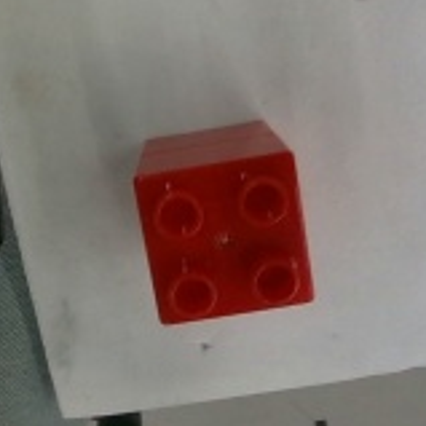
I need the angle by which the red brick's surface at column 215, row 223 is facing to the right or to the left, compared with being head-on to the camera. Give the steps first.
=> Normal (right, down, forward): x=0.09, y=0.28, z=-0.96
Result: 5° right
